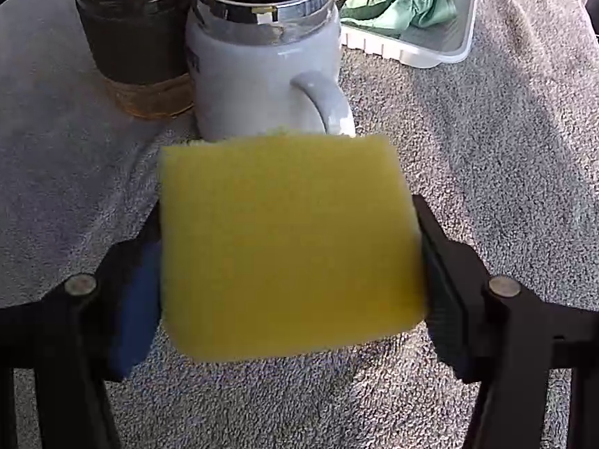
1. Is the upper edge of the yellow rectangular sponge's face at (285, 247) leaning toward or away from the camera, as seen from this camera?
Away from the camera
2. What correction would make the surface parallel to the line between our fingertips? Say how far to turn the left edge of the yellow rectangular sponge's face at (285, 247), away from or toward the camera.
Turn it away from the camera by 2 deg
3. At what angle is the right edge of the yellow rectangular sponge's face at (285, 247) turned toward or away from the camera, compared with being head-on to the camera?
Away from the camera by 2 deg
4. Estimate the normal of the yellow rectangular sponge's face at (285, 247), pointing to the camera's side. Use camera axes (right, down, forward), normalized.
x=0.06, y=-0.38, z=-0.92
